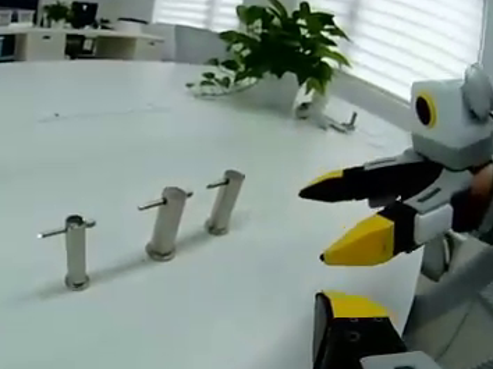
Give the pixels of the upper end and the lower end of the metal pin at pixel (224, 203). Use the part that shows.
(235, 170) and (213, 235)

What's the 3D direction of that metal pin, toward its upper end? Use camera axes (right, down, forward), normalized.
(0.30, -0.88, -0.37)

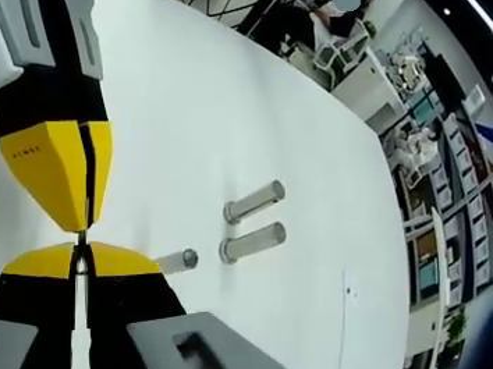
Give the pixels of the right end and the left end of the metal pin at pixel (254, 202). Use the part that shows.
(283, 186) and (224, 217)

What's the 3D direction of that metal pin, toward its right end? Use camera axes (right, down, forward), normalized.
(0.72, -0.37, -0.59)

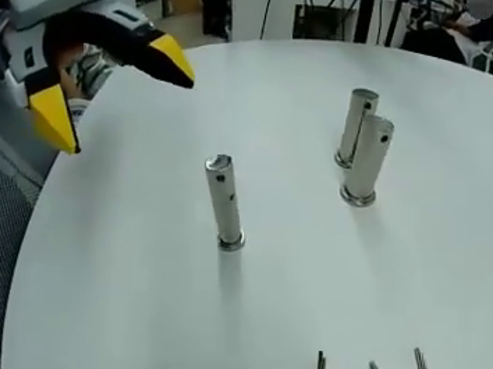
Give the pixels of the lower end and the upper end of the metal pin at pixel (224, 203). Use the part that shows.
(233, 250) and (217, 155)

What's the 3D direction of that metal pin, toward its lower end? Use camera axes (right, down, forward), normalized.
(0.06, 0.73, 0.68)

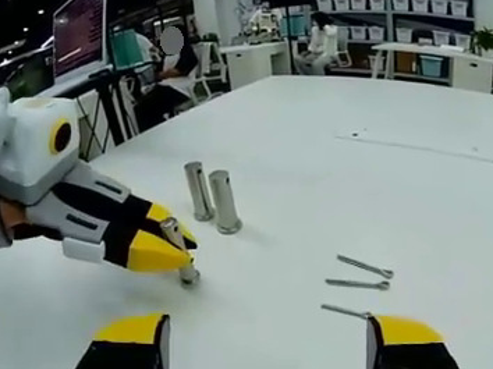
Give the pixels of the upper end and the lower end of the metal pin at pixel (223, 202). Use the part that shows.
(217, 170) and (230, 233)

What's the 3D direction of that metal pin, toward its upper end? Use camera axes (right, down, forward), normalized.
(-0.13, -0.87, -0.48)

